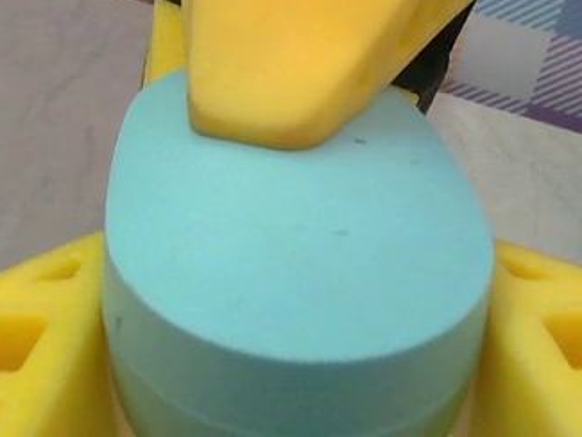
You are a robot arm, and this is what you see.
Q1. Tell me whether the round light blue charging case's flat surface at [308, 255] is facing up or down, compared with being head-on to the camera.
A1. Up.

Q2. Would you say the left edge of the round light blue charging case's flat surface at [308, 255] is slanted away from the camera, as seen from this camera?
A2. Nope.

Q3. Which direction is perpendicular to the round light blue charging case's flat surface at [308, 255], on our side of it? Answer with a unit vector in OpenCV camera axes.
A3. (0.15, -0.73, -0.67)

